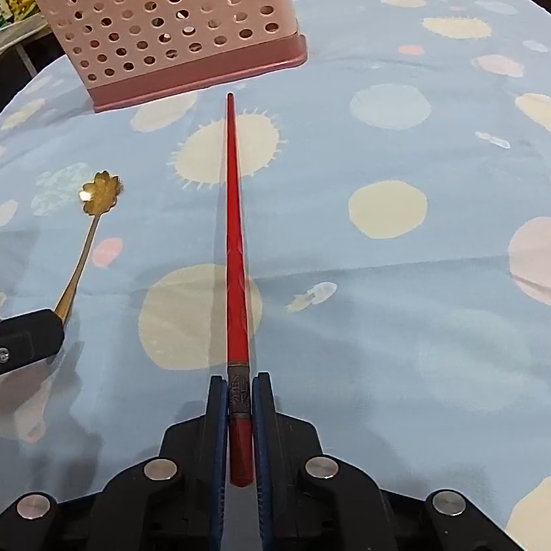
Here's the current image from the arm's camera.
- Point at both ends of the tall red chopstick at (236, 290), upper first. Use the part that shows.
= (230, 93) and (242, 487)
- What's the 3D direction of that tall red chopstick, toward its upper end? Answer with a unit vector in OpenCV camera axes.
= x=-0.09, y=-0.74, z=0.67
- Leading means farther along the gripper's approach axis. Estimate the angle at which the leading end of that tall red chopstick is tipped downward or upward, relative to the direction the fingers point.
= up by 35°
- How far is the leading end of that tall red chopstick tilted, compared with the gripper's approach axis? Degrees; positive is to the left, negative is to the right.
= 2
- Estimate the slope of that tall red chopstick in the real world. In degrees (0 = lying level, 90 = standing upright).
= 5°
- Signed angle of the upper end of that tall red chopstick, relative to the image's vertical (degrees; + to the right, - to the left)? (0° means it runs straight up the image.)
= -2
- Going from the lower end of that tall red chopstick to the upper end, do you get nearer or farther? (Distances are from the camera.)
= farther
